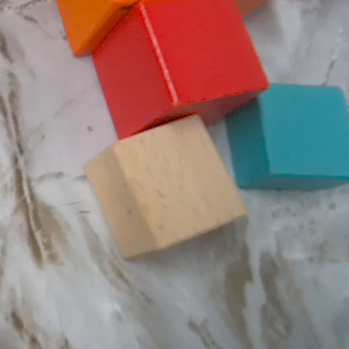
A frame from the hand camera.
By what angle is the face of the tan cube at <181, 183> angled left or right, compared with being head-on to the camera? 35 degrees right
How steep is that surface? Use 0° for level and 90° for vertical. 1 degree
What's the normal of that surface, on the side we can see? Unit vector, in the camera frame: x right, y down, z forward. (0.54, -0.28, -0.80)
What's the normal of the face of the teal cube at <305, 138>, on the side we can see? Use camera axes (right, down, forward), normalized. (0.54, -0.28, -0.79)
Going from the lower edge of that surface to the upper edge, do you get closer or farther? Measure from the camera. farther
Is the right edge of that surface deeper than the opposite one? yes
